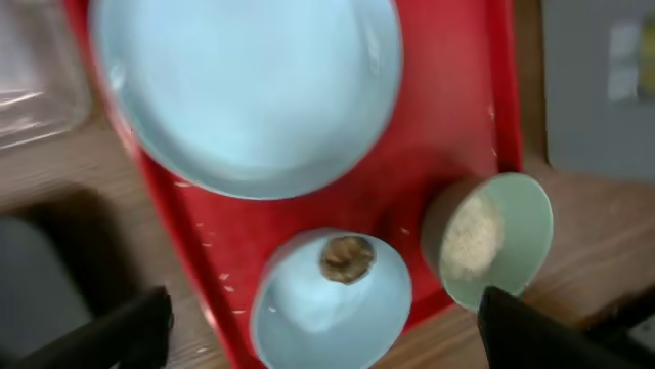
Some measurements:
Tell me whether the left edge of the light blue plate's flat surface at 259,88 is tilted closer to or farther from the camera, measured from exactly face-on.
Closer
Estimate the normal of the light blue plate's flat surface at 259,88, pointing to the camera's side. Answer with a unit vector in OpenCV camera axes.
(0.34, 0.23, -0.91)
